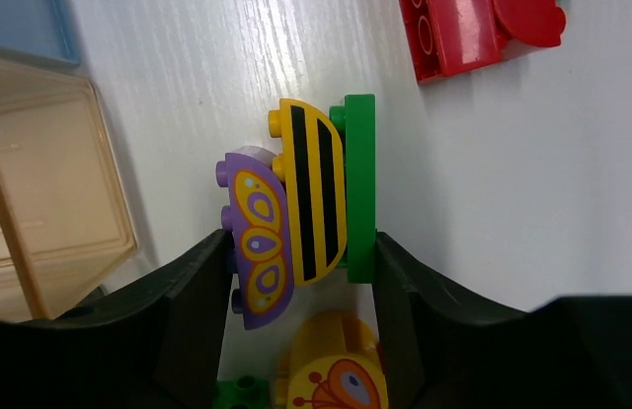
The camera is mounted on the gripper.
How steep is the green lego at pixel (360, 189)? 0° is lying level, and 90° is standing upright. 1°
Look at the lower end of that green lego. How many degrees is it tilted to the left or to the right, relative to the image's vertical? 1° to the right
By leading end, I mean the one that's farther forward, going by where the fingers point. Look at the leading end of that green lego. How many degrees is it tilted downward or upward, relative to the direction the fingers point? 52° upward
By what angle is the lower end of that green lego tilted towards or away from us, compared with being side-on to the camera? 12° away from us
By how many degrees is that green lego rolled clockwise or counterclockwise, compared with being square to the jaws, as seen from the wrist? 2° counterclockwise
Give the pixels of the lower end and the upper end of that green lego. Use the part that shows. (362, 283) and (358, 94)
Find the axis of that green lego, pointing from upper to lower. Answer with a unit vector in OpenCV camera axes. x=0.04, y=0.97, z=0.23
